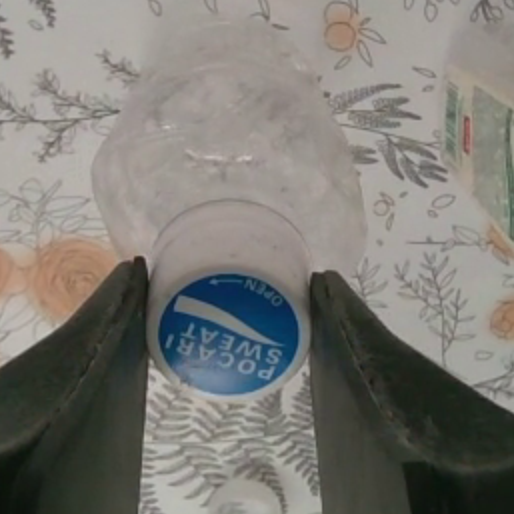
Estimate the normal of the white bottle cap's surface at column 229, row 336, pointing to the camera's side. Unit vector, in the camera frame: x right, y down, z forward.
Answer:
[0.05, 0.33, -0.94]
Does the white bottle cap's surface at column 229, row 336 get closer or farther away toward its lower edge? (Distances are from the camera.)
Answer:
Farther away
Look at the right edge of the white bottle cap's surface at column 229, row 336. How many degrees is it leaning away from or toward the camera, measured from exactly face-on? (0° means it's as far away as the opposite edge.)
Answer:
Away by 1 deg
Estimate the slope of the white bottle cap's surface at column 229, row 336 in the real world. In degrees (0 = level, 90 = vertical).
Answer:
5 deg
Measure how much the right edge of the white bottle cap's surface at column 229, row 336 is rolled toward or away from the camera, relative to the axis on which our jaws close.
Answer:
Away by 2 deg
